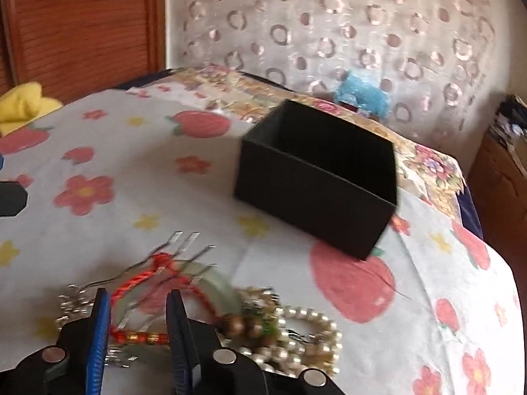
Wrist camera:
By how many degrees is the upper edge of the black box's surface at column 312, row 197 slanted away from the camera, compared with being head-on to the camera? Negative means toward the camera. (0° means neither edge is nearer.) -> -31
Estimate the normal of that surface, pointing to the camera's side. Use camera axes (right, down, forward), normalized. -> x=-0.37, y=0.51, z=-0.78
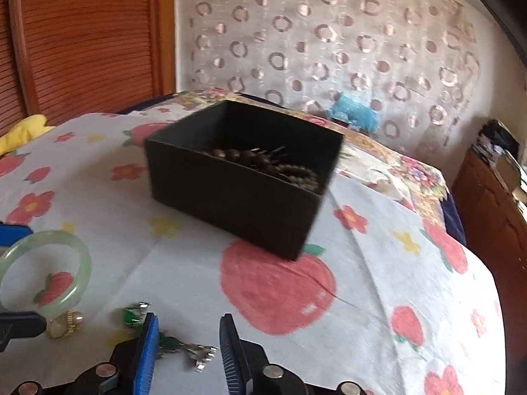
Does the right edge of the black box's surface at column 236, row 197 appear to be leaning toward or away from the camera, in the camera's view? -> toward
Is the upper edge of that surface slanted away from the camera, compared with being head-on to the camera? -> no
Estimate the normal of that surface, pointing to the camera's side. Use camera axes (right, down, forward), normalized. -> x=-0.38, y=0.50, z=-0.78
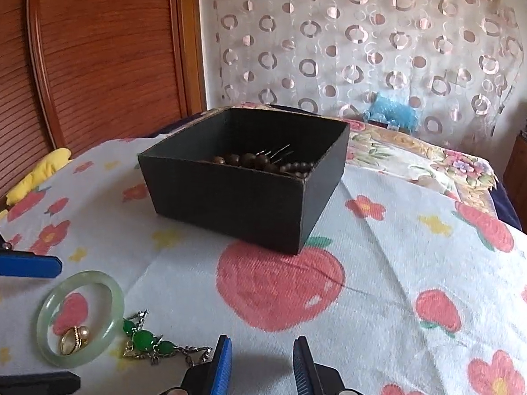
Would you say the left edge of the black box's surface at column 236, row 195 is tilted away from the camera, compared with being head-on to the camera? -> yes
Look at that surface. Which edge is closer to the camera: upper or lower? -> upper
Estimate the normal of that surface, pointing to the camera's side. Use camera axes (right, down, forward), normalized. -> x=-0.44, y=0.51, z=-0.74
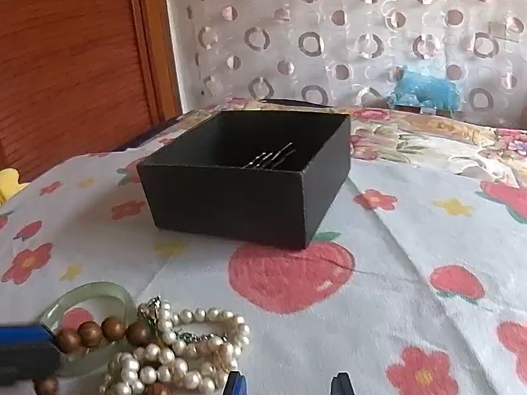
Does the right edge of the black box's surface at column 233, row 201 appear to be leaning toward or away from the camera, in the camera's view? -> toward
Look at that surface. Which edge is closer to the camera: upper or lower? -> upper
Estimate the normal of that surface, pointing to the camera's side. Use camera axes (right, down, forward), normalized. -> x=-0.40, y=0.48, z=-0.78
